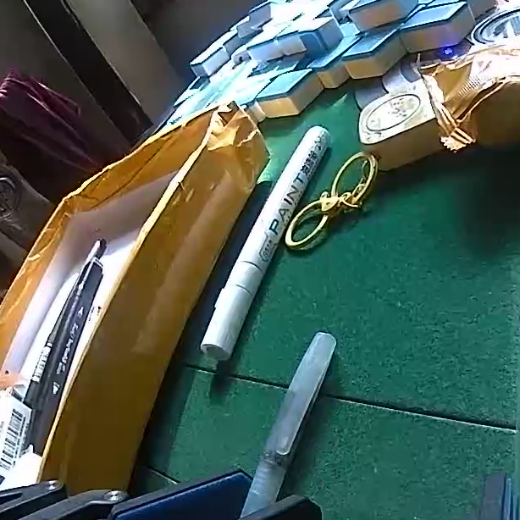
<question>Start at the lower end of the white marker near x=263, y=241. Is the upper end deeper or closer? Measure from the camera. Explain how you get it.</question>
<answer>Ends: upper x=323, y=128; lower x=213, y=358
Axis, lower to upper (right, down, forward): x=0.35, y=-0.76, z=0.54
Result: Deeper</answer>
